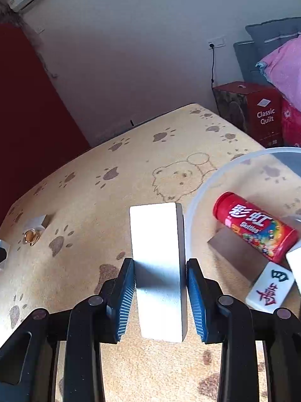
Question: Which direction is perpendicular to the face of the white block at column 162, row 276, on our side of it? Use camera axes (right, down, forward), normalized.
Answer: [-0.36, -0.09, -0.93]

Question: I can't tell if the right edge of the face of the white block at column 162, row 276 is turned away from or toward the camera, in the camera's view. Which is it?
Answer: Toward.

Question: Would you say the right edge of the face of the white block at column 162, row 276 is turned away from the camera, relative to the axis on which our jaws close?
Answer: No.

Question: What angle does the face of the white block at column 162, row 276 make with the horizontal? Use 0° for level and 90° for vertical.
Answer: 39°.

